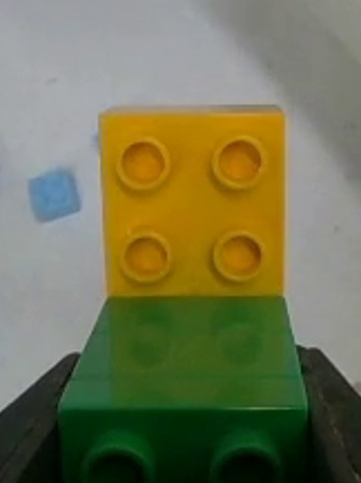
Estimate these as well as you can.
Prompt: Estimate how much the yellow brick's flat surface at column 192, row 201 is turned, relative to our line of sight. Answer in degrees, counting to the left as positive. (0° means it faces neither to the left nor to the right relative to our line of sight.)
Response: 2

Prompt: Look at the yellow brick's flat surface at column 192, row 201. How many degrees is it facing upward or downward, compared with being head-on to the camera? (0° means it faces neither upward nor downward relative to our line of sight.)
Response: 3° downward.

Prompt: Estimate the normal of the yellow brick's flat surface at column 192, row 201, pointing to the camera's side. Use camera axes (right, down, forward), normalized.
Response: x=-0.05, y=0.10, z=-0.99

